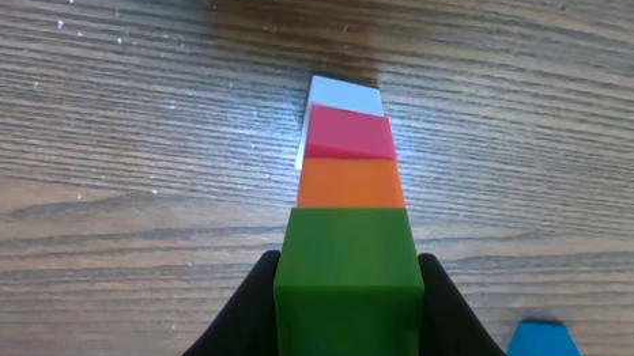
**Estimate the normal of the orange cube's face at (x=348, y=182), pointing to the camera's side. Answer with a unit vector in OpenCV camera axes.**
x=-0.01, y=-0.83, z=-0.56

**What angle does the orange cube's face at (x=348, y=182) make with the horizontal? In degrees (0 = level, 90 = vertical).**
87°

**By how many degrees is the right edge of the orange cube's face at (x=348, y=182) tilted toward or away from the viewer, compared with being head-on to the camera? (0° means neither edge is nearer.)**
away from the viewer by 3°

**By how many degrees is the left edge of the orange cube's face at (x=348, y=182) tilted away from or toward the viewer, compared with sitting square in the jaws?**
toward the viewer by 1°

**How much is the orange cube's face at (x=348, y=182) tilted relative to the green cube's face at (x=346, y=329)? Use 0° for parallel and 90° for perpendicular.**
71°

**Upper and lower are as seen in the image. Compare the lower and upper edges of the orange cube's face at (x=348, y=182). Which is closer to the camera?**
the lower edge

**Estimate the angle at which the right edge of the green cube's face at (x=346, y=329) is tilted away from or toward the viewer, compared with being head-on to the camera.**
toward the viewer by 1°

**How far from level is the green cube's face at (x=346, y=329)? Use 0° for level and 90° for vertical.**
15°

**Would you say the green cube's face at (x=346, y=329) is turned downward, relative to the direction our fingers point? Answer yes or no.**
no

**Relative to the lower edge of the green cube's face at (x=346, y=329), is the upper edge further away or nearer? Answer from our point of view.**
nearer

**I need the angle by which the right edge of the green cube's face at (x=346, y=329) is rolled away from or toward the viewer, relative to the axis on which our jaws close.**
0°

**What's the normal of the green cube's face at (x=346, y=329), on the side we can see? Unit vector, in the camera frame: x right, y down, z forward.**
x=-0.08, y=0.27, z=-0.96

